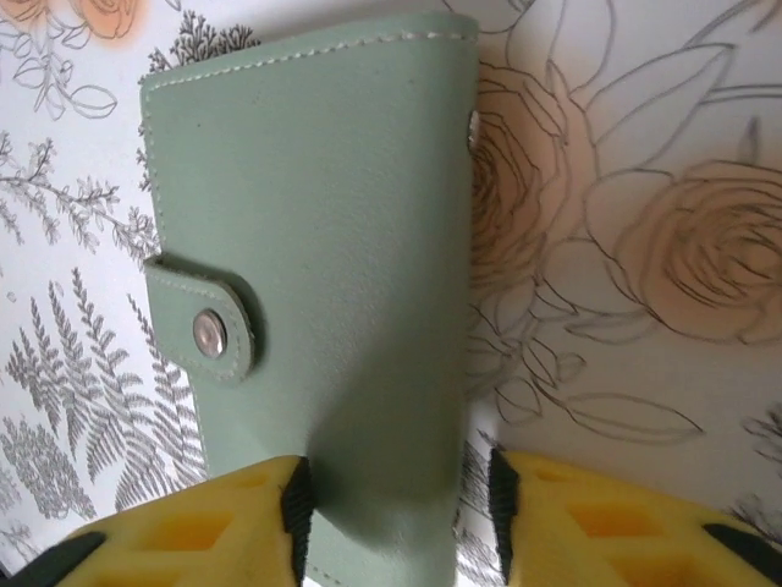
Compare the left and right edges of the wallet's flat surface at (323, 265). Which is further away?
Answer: Left.
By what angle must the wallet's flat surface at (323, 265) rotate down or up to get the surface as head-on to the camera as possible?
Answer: Turn it 14° up.
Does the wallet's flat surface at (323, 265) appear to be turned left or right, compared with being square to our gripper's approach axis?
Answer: Left.
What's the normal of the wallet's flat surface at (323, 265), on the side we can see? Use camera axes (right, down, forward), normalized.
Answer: (-0.54, 0.23, -0.81)
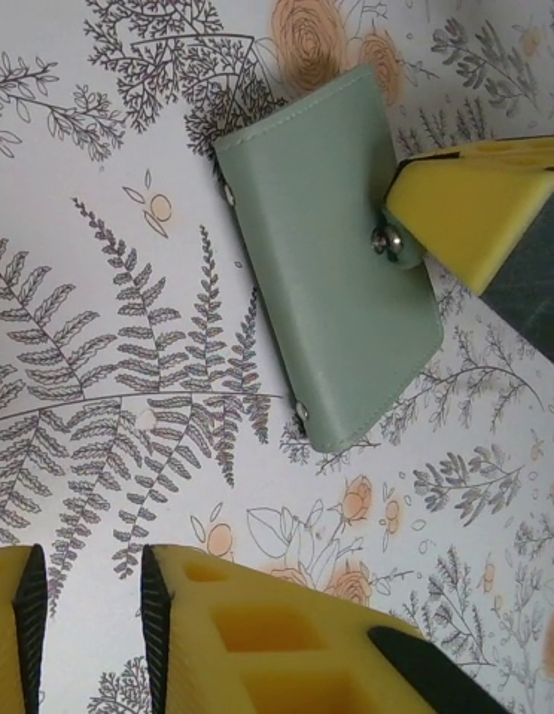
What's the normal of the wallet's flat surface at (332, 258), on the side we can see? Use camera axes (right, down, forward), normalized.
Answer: (0.76, 0.07, -0.65)
